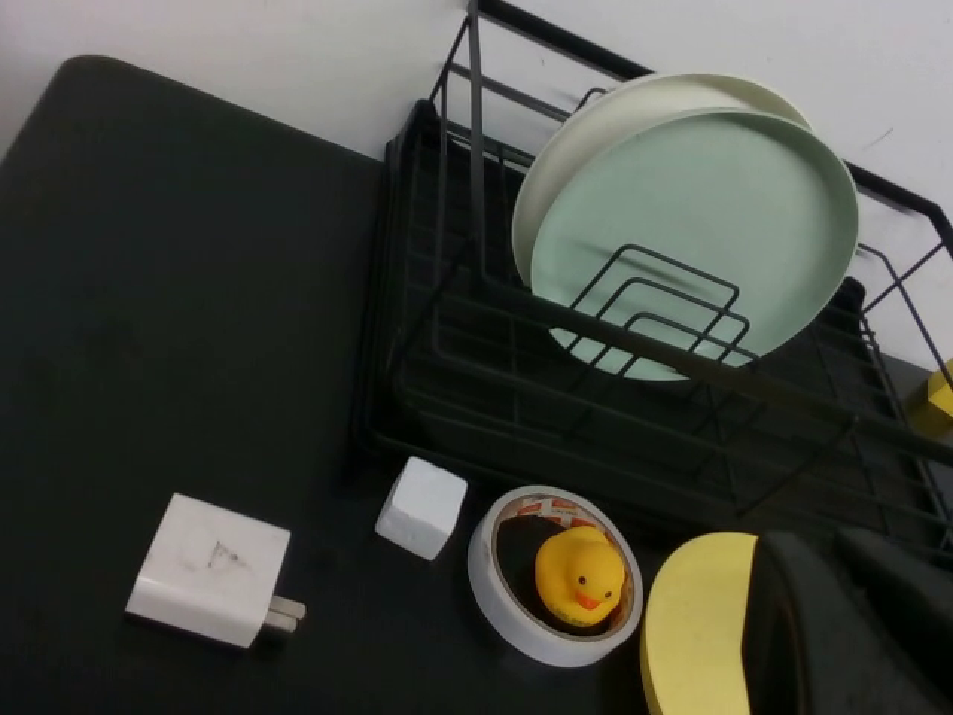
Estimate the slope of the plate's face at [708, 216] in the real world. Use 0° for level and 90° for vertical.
86°
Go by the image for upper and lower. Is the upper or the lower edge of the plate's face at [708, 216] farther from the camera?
lower
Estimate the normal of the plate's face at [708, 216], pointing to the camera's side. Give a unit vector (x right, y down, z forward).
(-0.01, 0.64, -0.77)
